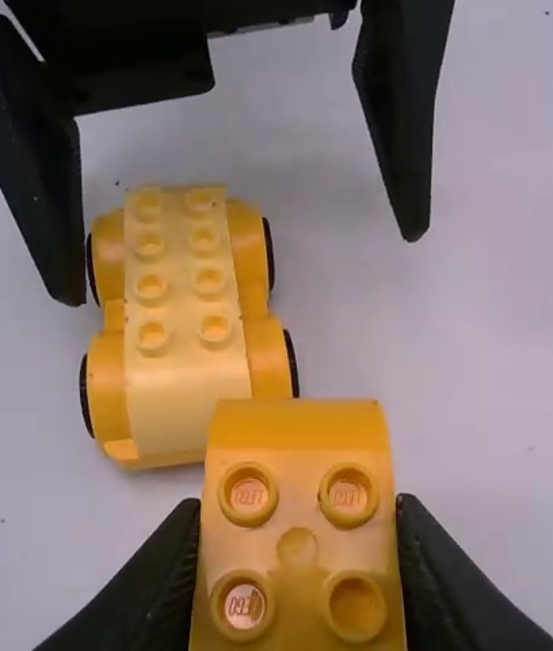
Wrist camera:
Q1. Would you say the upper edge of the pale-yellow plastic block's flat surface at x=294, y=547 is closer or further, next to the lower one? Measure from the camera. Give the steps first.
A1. Normal (right, down, forward): x=-0.02, y=-0.52, z=-0.85
Result: Further.

